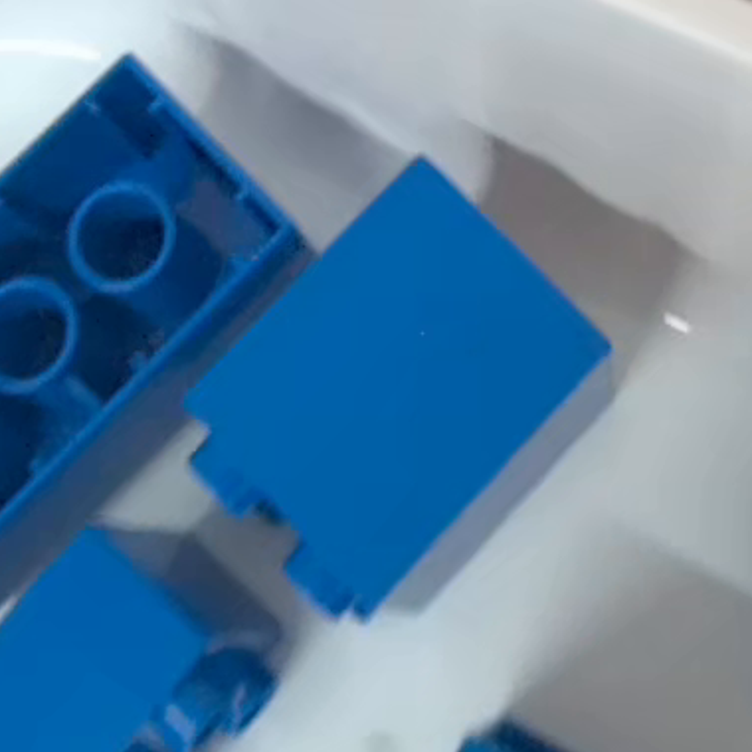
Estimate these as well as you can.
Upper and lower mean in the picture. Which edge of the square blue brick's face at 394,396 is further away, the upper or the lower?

Upper

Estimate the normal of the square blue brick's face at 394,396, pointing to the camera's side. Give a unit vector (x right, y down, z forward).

x=-0.17, y=-0.16, z=-0.97

